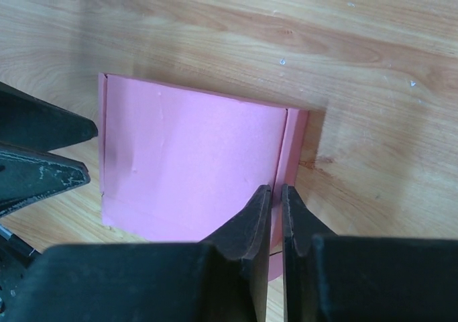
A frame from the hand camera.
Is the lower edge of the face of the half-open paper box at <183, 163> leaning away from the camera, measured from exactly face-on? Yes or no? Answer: yes
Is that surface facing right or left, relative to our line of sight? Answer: left
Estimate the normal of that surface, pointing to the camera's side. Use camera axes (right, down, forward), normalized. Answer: x=-0.49, y=0.18, z=-0.85
